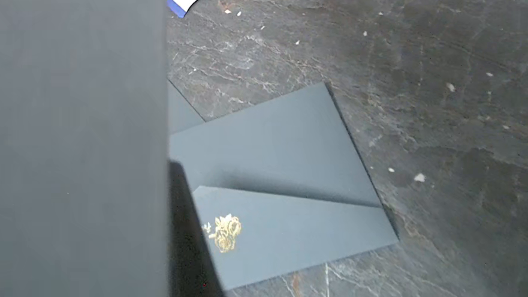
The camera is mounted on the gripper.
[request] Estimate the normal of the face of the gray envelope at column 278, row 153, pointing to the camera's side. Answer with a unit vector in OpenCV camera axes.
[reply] (-0.21, -0.42, -0.88)
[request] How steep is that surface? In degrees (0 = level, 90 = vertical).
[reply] 1 degree.
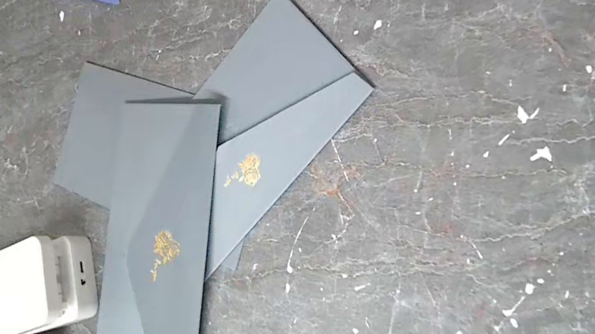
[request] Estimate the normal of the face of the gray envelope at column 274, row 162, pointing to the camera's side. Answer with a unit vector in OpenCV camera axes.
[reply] (-0.42, -0.04, -0.91)
